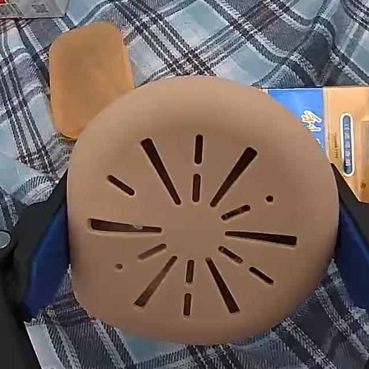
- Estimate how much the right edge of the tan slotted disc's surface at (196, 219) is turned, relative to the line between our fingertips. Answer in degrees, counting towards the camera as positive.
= 3
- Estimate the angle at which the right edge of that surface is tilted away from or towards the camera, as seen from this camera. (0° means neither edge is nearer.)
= towards the camera by 3 degrees
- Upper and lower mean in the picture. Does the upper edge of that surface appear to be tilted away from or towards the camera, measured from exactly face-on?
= towards the camera
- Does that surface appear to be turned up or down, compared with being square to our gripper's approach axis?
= up
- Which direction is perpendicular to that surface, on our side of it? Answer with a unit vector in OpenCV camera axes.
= x=-0.08, y=0.17, z=-0.98
